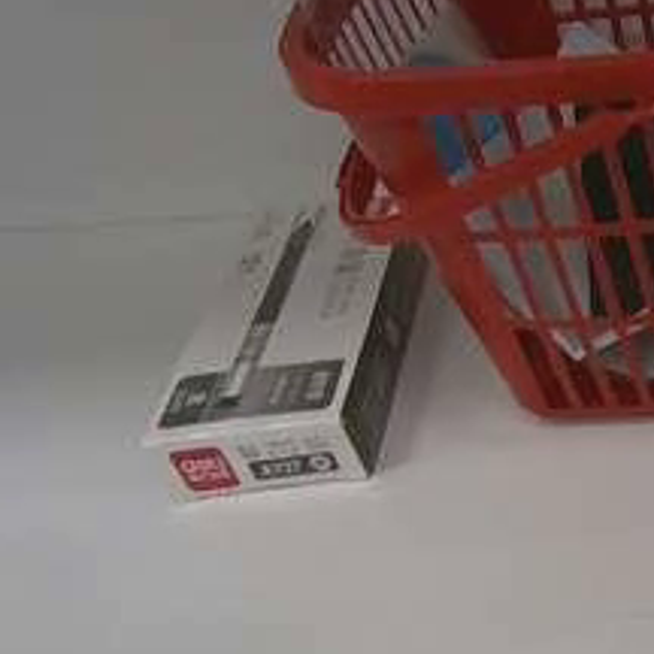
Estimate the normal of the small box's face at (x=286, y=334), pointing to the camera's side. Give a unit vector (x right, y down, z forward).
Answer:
x=-0.33, y=-0.82, z=-0.47
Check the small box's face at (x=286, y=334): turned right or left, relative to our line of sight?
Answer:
left
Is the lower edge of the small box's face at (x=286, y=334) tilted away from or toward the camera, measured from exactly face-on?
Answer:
toward
